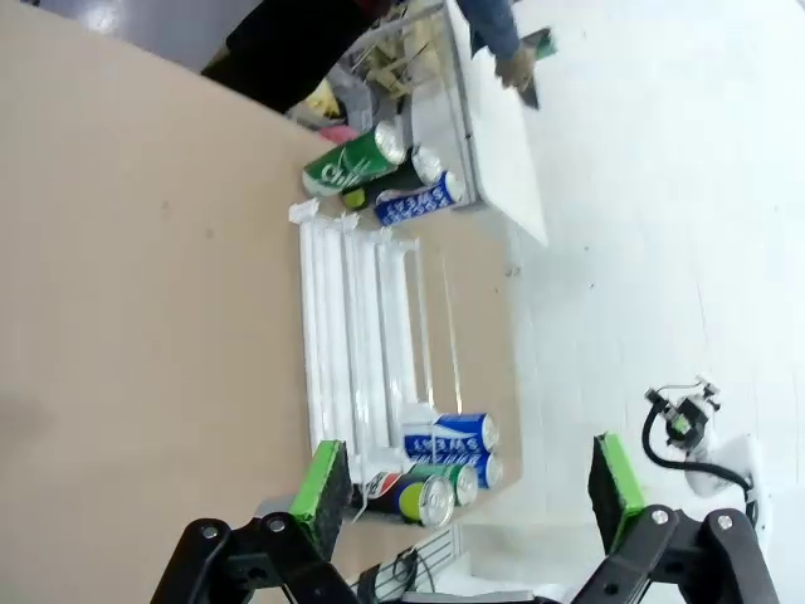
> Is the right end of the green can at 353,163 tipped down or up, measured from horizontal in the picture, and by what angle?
26 degrees up
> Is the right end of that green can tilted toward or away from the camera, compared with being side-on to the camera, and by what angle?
32 degrees toward
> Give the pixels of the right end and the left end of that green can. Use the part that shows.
401,140 and 305,187
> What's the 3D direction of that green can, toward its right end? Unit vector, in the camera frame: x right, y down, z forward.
x=0.82, y=-0.21, z=-0.53
